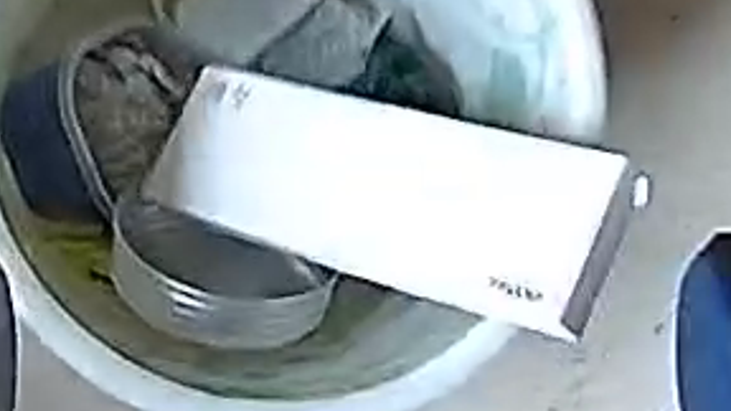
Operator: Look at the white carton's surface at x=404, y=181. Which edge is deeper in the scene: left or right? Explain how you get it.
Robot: Normal (right, down, forward): x=-0.53, y=-0.15, z=-0.83
Result: left
